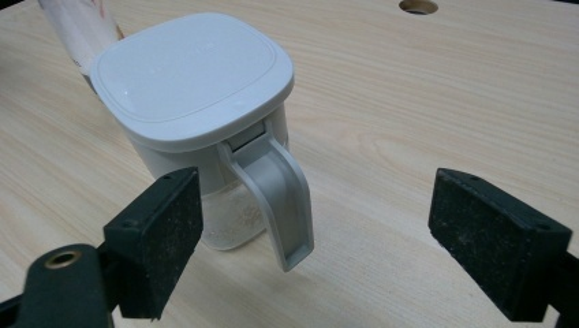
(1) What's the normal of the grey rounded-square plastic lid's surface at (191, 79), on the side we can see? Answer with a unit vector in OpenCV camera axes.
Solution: x=-0.03, y=-0.61, z=-0.79
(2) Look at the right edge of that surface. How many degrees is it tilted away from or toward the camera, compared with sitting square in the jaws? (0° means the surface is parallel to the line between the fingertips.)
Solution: 2° toward the camera
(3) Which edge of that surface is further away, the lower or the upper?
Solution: the upper edge
